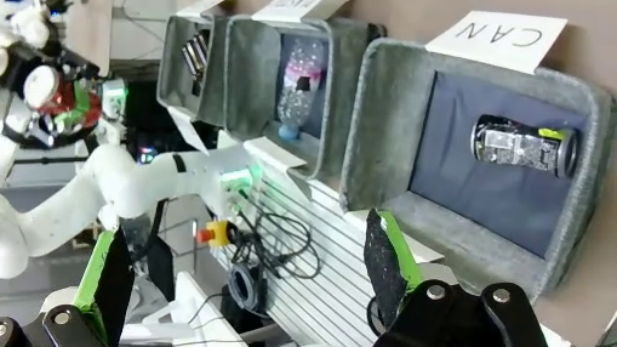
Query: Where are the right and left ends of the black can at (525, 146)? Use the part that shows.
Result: (577, 157) and (472, 135)
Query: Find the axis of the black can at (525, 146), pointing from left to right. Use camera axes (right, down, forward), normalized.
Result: (0.62, 0.23, -0.75)
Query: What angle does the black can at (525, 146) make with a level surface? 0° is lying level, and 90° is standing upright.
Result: 1°
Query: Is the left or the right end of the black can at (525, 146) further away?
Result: Left
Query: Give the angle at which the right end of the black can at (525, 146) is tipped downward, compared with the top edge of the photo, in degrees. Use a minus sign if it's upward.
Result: 12
